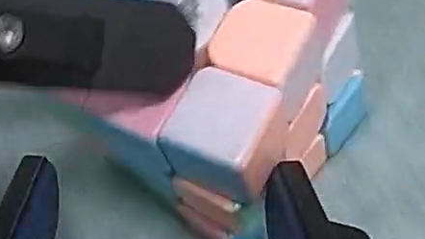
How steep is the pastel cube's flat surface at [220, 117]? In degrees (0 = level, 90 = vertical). 13°
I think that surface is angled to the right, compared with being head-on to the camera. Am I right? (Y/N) N
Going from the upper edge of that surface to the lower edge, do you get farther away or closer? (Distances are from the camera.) closer
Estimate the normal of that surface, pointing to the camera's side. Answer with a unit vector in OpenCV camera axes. [-0.23, -0.33, -0.92]
